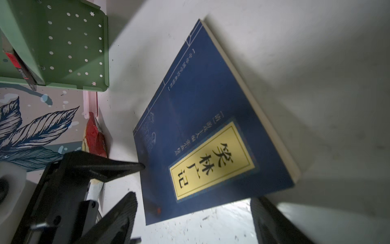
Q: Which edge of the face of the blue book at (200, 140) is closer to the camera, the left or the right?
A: the right edge
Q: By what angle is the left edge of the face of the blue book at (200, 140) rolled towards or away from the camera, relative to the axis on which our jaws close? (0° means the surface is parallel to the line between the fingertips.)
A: 46 degrees away from the camera
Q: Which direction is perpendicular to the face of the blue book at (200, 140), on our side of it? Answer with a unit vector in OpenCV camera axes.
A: x=-0.72, y=-0.01, z=-0.70
